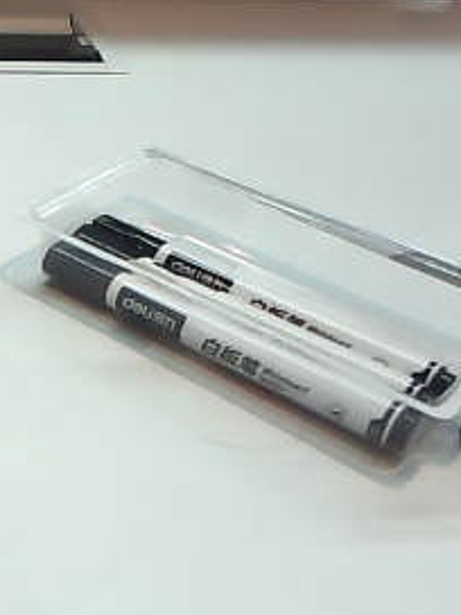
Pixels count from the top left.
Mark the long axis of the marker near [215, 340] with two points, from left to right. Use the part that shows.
[44, 255] and [410, 436]
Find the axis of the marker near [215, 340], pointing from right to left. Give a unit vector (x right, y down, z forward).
(-0.85, -0.42, 0.32)
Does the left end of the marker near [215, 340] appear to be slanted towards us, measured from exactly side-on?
nope
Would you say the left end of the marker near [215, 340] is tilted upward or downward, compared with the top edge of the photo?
upward
